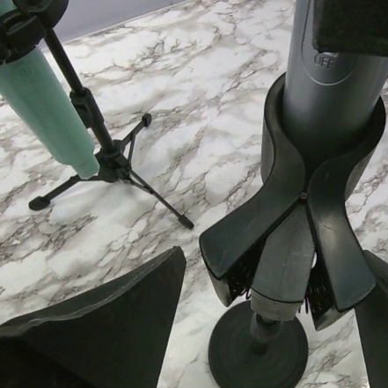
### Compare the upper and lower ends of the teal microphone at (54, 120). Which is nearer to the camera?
The upper end

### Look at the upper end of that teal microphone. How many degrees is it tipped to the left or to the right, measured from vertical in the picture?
To the left by 34°

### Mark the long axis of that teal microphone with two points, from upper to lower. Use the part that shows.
(9, 54) and (92, 176)

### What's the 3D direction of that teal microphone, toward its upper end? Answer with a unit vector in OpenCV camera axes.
x=-0.07, y=-0.46, z=-0.88

